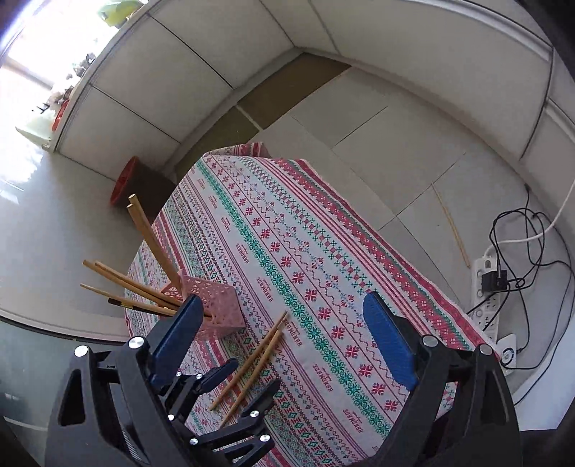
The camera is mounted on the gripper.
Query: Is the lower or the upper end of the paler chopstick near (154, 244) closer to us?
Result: the upper end
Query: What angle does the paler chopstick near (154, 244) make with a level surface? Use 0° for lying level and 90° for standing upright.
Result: 52 deg
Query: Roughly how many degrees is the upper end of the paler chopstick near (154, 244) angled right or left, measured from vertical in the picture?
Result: left by 30 deg
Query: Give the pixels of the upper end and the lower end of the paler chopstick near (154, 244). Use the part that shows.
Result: (129, 196) and (183, 290)
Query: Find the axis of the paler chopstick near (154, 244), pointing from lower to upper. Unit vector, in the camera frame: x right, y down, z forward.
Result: (-0.16, -0.80, -0.58)
